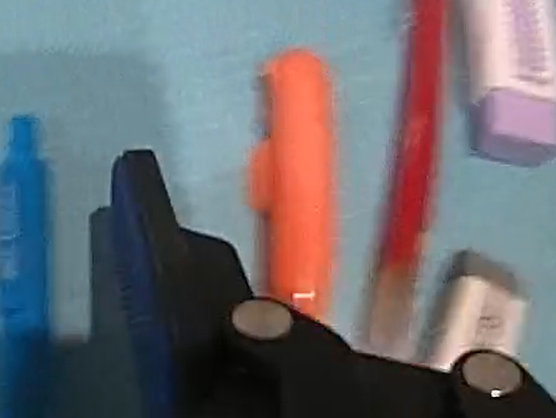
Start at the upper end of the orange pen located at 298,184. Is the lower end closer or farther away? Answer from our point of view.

Closer

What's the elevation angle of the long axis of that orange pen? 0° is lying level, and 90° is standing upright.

2 degrees

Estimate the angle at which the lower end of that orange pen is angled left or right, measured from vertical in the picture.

0 degrees

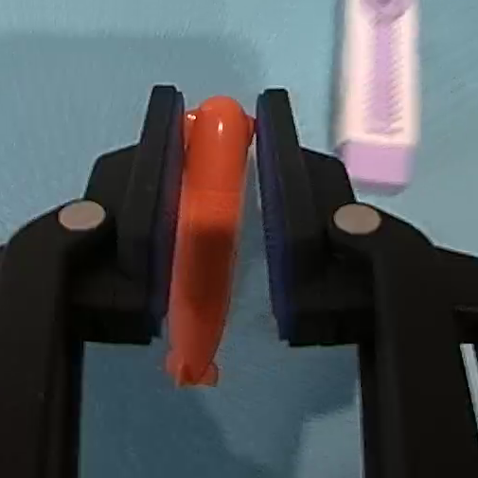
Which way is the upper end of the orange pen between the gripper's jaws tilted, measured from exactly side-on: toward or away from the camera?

Toward

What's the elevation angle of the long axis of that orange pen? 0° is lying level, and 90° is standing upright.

23 degrees

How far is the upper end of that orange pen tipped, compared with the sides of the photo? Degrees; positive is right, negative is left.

6

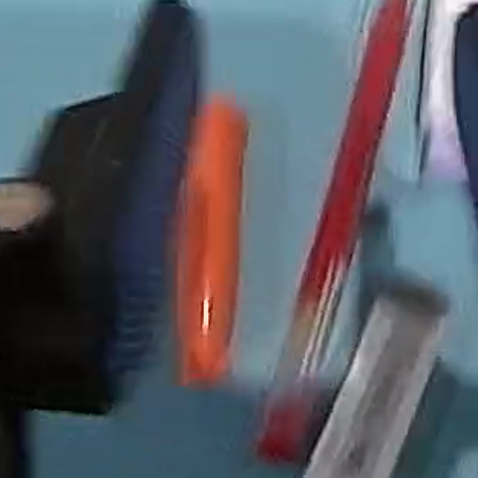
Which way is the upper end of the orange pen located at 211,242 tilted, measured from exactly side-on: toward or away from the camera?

Away

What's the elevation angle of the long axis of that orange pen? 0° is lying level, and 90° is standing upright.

0 degrees

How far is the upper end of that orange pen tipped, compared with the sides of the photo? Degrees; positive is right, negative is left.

4

